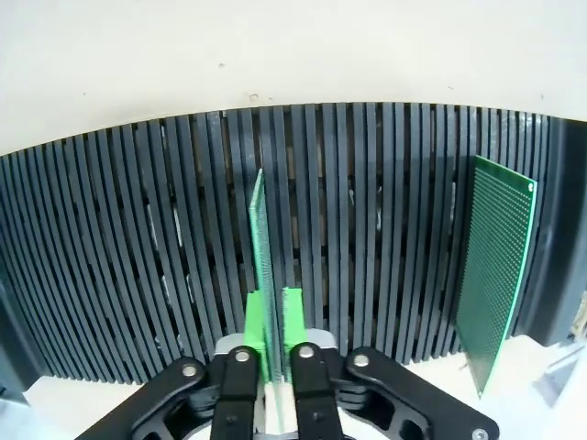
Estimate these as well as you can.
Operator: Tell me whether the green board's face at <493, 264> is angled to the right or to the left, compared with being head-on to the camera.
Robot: To the left
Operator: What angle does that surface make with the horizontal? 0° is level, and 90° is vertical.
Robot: 76°
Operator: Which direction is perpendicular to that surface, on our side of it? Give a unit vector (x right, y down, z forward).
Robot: x=-0.98, y=0.01, z=0.18
